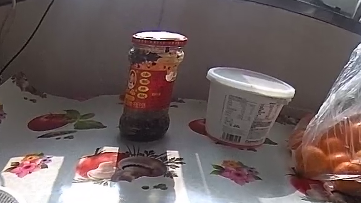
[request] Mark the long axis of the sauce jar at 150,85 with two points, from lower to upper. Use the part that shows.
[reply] 142,140 and 162,31
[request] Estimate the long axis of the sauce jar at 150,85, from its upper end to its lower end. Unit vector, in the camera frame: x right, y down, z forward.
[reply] x=-0.15, y=0.95, z=0.29
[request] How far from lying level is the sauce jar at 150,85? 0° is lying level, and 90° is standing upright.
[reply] 89 degrees
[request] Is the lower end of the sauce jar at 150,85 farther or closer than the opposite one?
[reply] Farther
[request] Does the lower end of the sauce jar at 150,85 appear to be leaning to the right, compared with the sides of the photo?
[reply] No
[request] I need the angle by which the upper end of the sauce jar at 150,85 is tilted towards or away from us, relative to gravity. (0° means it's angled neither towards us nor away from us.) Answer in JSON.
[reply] {"direction": "away", "degrees": 1}
